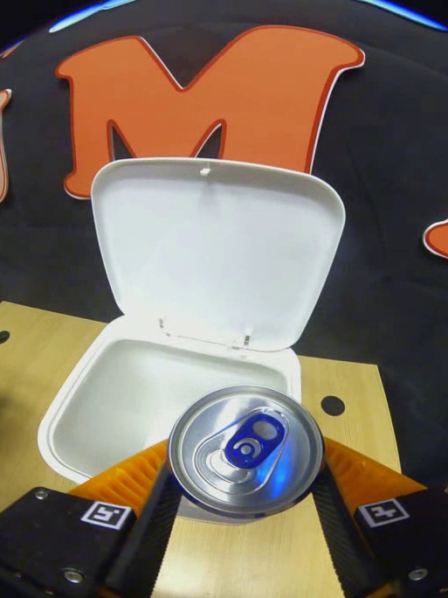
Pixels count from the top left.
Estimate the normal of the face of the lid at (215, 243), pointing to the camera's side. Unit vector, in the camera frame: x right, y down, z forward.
x=-0.23, y=0.65, z=-0.72
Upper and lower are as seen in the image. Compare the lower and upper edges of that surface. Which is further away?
Lower
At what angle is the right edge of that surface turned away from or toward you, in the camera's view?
17° toward
